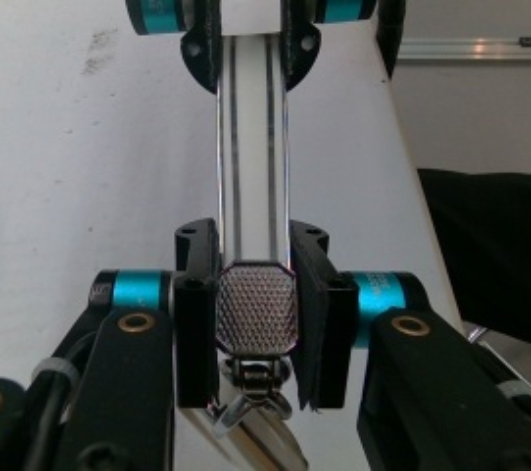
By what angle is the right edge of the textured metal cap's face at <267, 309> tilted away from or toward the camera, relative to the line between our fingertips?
6° toward.
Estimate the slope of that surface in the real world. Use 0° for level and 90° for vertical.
21°.
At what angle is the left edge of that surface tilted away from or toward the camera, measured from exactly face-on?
3° toward.
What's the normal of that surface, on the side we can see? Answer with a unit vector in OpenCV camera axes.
[0.04, -0.12, -0.99]
